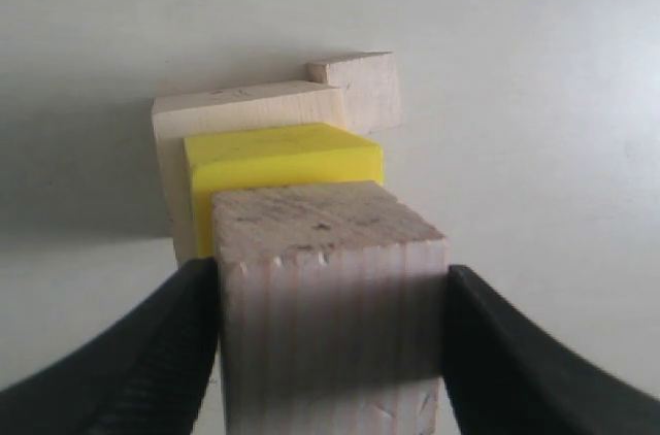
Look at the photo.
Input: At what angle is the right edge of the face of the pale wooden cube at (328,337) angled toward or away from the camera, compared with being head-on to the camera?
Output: away from the camera by 18°
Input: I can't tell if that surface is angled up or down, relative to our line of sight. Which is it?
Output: down
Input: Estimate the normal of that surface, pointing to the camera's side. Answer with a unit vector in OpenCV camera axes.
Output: x=0.27, y=0.32, z=-0.91
